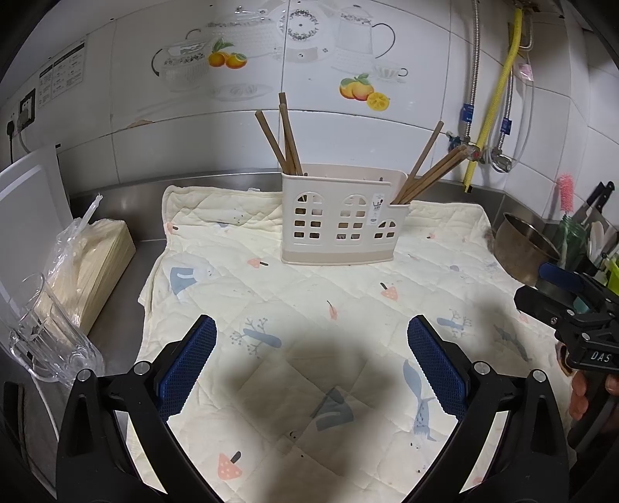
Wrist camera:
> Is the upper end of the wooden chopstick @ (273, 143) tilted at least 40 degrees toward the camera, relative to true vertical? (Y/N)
N
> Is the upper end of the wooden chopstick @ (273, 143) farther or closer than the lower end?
closer
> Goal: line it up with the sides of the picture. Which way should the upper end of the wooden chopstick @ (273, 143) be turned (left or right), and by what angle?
turn it right by 26 degrees
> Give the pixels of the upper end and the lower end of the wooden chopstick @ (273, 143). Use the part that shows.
(257, 110) and (289, 176)
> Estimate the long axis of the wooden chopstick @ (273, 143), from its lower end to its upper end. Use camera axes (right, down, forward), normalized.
(-0.31, -0.54, -0.79)
